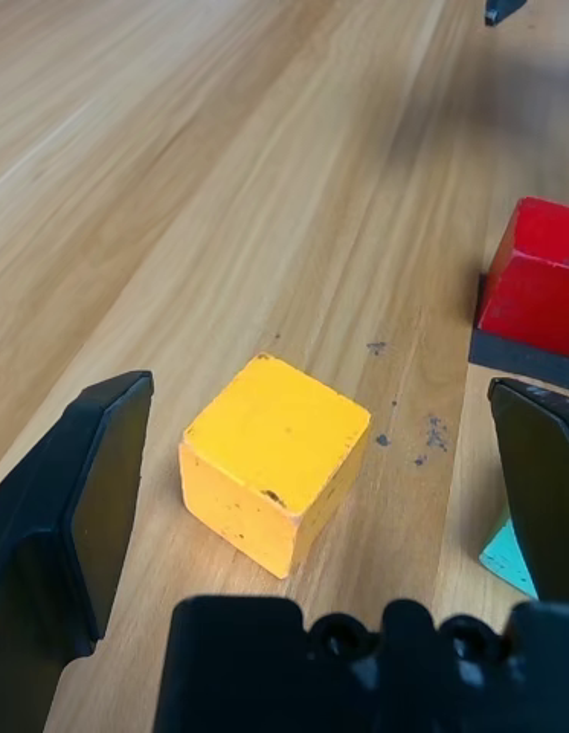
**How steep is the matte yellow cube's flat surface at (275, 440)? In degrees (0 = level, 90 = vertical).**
0°.

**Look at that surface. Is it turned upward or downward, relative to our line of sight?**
Up.

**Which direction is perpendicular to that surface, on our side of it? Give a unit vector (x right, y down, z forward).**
[0.08, -0.64, -0.77]

